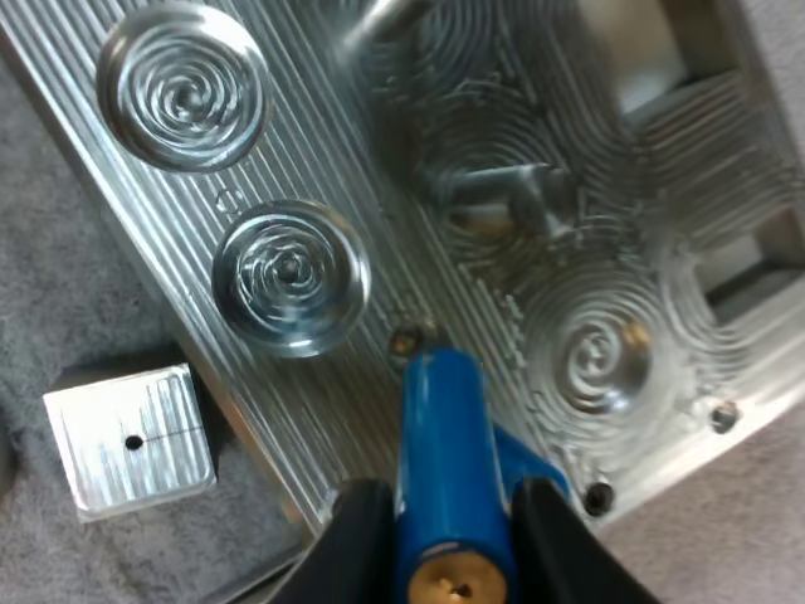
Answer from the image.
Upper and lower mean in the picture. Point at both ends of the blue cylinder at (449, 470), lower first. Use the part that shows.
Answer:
(454, 600) and (444, 349)
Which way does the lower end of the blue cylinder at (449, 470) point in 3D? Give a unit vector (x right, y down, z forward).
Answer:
(-0.04, 0.31, -0.95)
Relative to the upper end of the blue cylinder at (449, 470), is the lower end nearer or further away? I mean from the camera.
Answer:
nearer
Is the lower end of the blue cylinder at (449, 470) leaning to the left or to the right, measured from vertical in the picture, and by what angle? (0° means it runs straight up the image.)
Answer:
to the right by 2°
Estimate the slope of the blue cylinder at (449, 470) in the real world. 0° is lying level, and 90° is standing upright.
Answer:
71°
